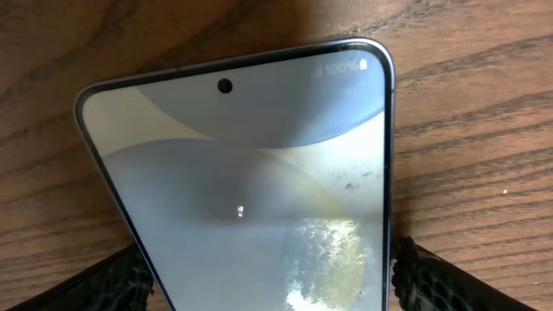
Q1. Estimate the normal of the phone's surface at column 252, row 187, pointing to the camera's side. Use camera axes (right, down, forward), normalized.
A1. x=0.00, y=0.39, z=-0.92

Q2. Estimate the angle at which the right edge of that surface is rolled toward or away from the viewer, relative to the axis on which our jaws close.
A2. 0 deg

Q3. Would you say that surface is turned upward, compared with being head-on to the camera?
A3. nope

